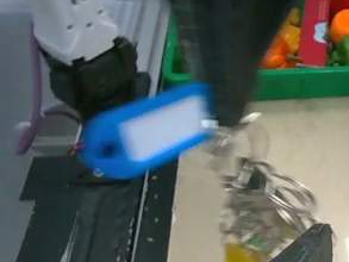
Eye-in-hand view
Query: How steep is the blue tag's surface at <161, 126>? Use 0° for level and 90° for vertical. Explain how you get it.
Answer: Normal (right, down, forward): [0.58, 0.12, -0.81]
Up: [-0.20, -0.67, -0.71]
Result: 68°
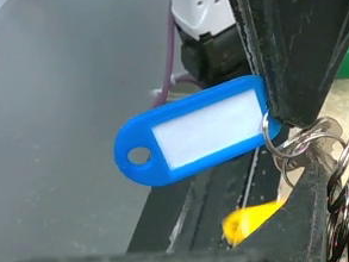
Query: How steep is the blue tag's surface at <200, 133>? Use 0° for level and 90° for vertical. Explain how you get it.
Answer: Normal (right, down, forward): [0.10, 0.35, -0.93]
Up: [-0.31, -0.62, -0.72]
Result: 65°
